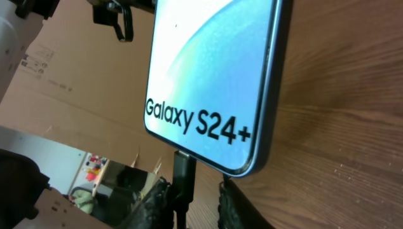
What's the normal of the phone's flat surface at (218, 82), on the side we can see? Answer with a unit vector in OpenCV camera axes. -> x=-0.74, y=-0.07, z=-0.67
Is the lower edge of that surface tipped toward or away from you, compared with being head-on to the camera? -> toward
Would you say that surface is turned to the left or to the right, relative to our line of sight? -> left
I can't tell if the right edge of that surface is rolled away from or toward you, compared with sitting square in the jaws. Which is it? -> toward
